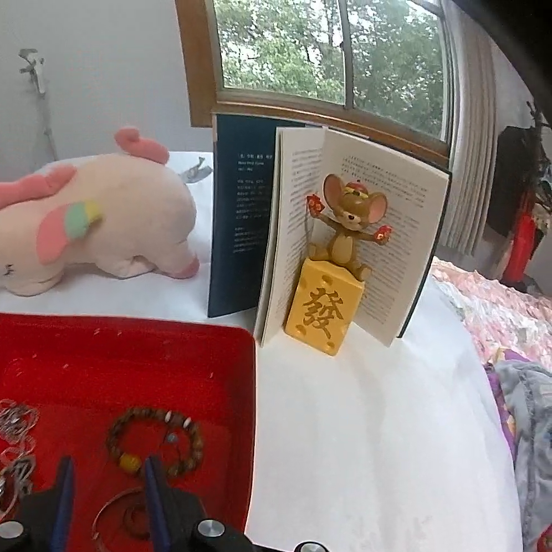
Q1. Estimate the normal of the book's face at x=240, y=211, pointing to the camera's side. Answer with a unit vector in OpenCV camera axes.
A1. x=0.51, y=0.51, z=-0.69

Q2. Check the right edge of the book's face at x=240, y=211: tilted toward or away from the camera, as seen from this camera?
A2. Away.

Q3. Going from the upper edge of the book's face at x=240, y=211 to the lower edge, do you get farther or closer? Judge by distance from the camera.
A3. Farther.

